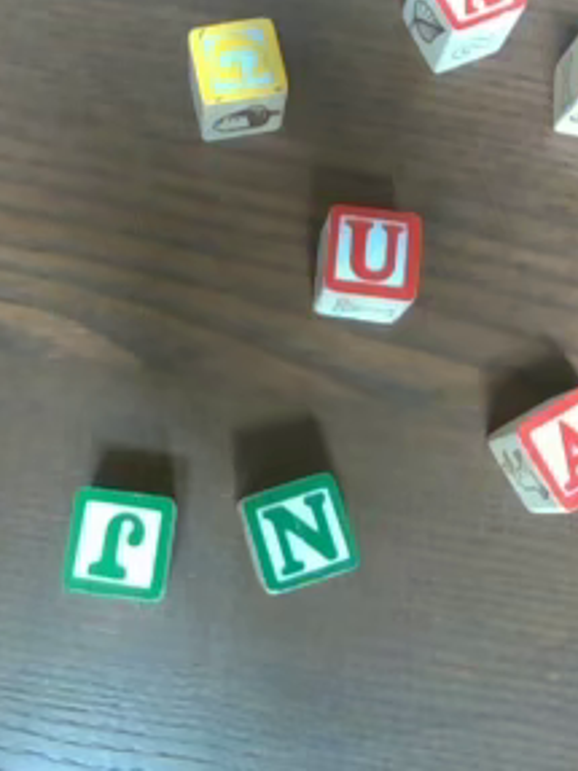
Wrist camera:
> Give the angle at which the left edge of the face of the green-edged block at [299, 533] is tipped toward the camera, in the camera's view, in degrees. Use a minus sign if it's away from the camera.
6
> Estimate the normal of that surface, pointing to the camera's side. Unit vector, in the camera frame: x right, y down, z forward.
[0.10, -0.16, -0.98]
